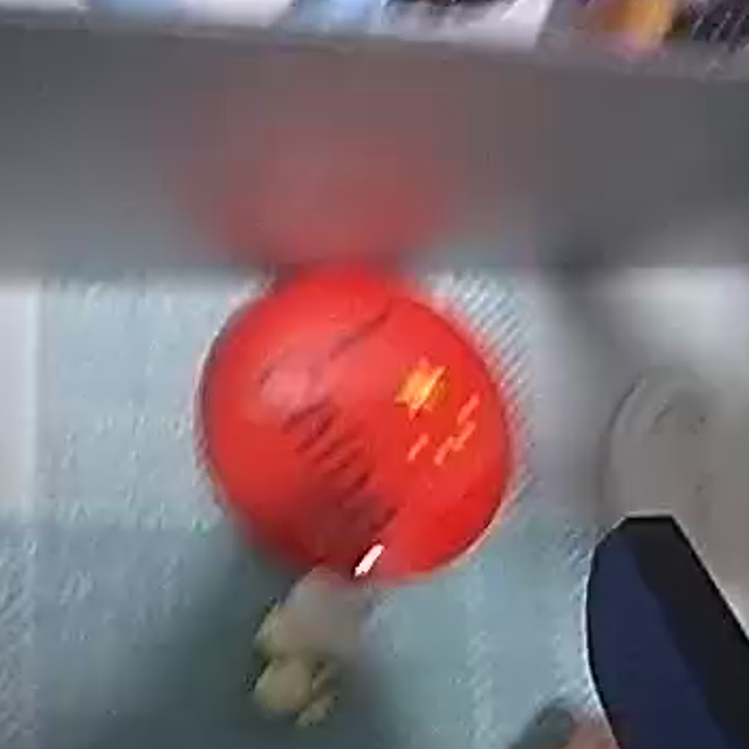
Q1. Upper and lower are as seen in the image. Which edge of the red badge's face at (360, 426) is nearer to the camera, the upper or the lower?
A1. Lower

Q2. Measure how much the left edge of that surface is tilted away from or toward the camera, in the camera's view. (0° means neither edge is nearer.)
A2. 20 degrees toward

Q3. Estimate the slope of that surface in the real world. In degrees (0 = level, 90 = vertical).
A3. 4 degrees

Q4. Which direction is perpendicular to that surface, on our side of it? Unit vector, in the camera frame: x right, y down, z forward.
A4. [0.34, -0.31, -0.89]

